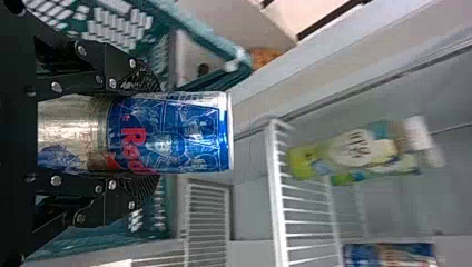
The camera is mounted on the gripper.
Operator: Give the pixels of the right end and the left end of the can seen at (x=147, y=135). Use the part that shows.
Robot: (x=232, y=134) and (x=38, y=137)
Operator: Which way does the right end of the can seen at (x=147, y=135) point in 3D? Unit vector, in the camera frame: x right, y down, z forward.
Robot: [1.00, -0.02, -0.01]
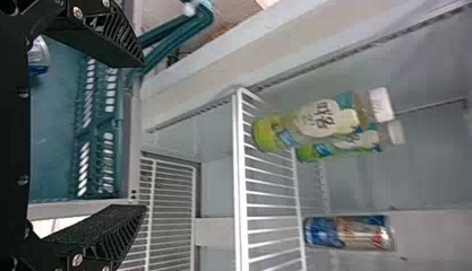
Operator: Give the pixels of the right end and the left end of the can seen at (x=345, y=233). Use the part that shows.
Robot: (x=392, y=234) and (x=304, y=232)
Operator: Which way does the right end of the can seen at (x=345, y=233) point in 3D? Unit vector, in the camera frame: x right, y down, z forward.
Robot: [0.78, -0.21, -0.59]
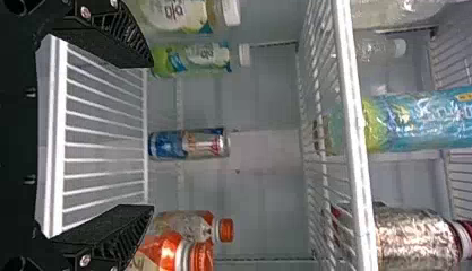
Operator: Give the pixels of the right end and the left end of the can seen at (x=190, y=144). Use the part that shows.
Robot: (x=229, y=142) and (x=148, y=147)
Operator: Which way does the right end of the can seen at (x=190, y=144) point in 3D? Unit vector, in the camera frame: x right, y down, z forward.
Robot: [0.99, -0.06, -0.16]
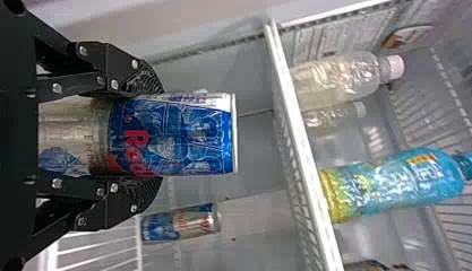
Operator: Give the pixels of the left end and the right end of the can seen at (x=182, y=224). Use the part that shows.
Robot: (x=141, y=231) and (x=220, y=218)
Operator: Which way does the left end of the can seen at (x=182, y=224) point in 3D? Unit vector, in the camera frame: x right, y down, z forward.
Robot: [-0.97, 0.19, 0.11]
